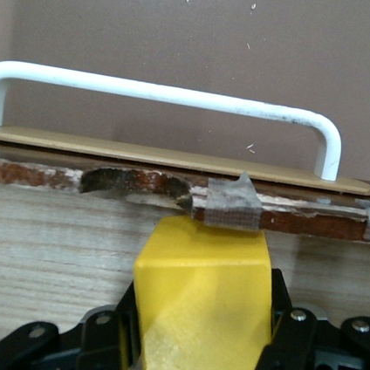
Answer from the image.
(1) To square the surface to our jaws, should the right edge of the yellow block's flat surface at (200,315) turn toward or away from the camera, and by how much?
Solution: Turn it toward the camera by 1 degree
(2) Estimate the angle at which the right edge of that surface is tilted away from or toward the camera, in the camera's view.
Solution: Toward the camera by 3 degrees
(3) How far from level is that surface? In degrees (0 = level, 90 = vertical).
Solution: 5 degrees
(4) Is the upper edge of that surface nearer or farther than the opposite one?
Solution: Nearer
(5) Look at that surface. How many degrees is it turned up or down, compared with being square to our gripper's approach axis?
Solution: Down by 1 degree
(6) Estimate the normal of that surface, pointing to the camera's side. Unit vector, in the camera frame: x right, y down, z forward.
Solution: x=-0.10, y=0.21, z=-0.97
